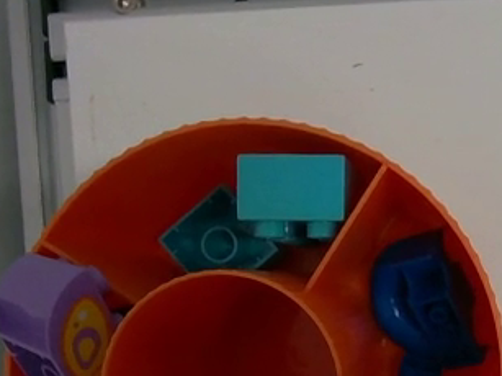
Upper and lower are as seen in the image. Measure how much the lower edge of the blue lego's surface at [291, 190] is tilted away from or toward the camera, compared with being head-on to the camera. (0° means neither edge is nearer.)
6° toward the camera
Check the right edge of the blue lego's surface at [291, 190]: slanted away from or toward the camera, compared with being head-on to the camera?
Toward the camera
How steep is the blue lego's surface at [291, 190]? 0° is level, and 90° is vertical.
3°
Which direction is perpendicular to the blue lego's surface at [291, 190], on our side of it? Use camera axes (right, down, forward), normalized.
(-0.30, -0.10, -0.95)
